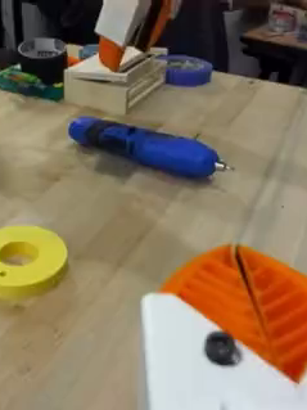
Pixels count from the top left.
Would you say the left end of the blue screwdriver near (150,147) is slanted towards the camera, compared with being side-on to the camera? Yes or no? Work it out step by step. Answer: Ends: left (69,125); right (231,170)
Axis, right to left (right, down, forward): (-0.89, -0.30, 0.35)
Result: no
